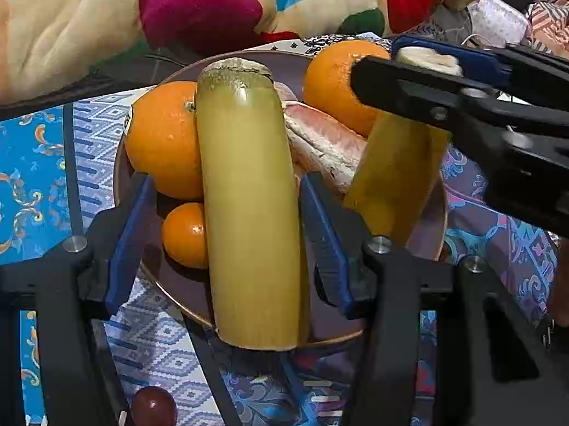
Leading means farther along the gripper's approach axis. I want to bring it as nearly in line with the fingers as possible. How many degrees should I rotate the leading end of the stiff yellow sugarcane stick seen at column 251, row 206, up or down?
Turn it down by 49°

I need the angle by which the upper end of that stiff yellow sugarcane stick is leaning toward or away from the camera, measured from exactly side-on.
Away by 8°

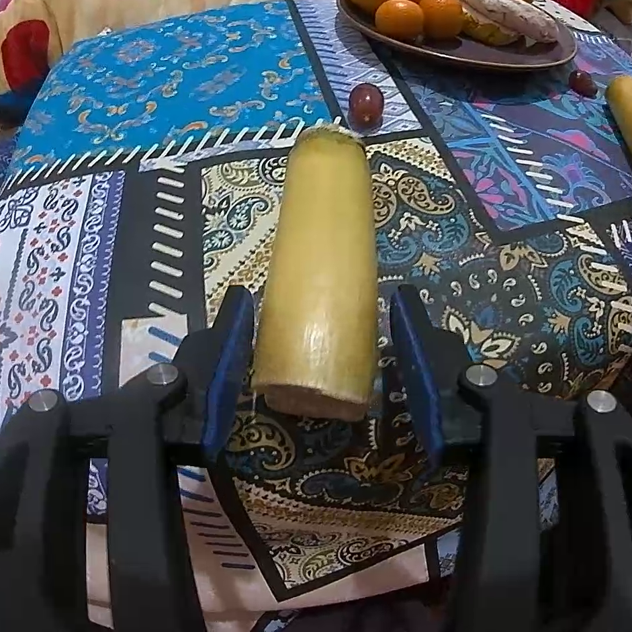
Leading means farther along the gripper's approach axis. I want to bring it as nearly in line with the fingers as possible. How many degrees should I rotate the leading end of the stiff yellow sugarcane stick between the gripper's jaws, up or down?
Turn it down by 33°

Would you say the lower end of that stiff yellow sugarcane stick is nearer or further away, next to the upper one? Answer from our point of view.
Nearer

